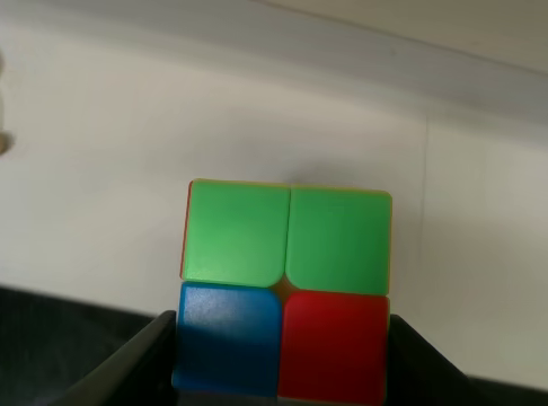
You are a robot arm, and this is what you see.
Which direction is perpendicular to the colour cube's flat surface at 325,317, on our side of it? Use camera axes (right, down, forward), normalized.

[-0.05, -0.17, -0.98]

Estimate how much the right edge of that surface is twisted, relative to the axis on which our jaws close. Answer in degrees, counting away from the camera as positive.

-2

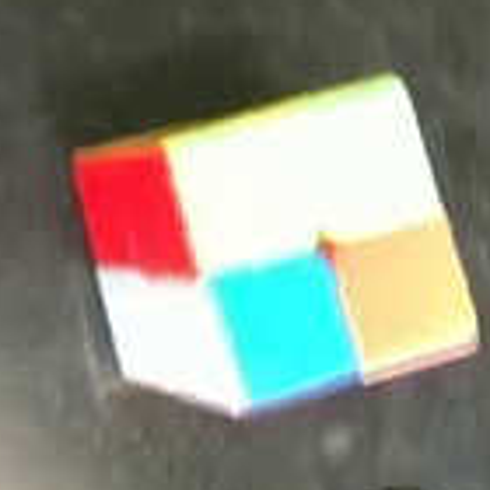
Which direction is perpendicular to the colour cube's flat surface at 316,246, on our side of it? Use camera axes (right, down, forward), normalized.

[0.47, -0.04, -0.88]

